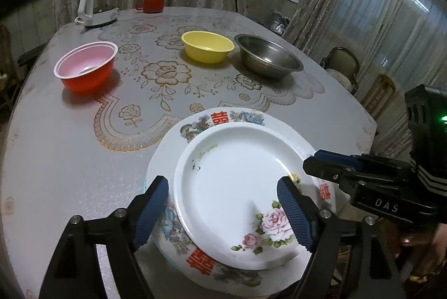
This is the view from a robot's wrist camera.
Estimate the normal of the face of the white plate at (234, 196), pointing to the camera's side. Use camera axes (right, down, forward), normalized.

[0.30, -0.52, -0.80]

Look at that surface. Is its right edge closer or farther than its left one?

Farther.

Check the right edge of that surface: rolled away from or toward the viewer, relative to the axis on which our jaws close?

Away.

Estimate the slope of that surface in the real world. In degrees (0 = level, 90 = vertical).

3 deg.

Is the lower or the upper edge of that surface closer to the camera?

The lower edge.

